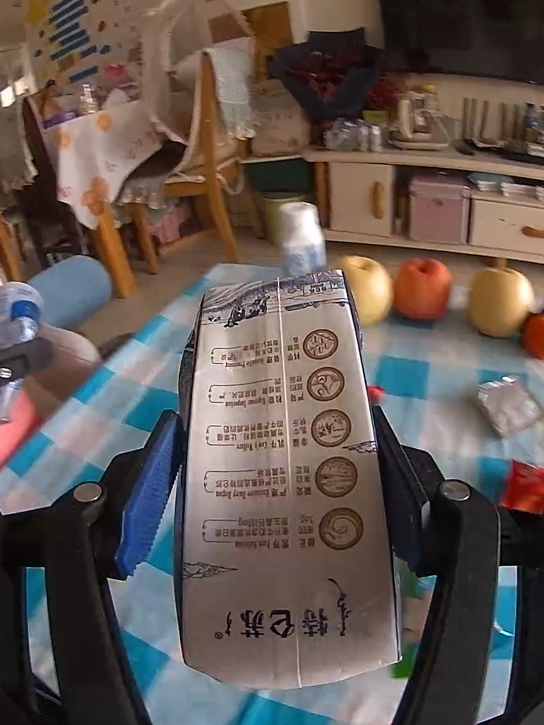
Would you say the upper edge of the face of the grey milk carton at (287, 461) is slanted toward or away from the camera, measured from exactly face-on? away from the camera
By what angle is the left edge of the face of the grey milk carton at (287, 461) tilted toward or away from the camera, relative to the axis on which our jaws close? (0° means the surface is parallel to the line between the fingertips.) away from the camera by 10 degrees
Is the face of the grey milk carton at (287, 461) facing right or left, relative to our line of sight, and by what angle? left by 8 degrees
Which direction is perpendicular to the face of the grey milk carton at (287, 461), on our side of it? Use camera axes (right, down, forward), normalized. [-0.17, -0.55, -0.82]
